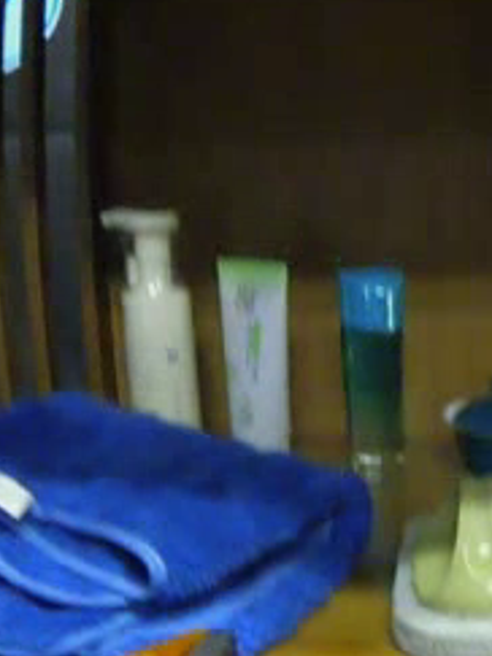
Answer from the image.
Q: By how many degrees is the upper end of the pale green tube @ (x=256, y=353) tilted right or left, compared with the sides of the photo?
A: 3 degrees left
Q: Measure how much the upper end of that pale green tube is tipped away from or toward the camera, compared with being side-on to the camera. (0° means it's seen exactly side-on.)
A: 8 degrees toward
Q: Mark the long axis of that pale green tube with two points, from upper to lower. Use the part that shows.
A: (x=252, y=256) and (x=262, y=450)
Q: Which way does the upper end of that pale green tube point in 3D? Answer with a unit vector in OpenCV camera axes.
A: x=-0.04, y=-0.99, z=-0.11
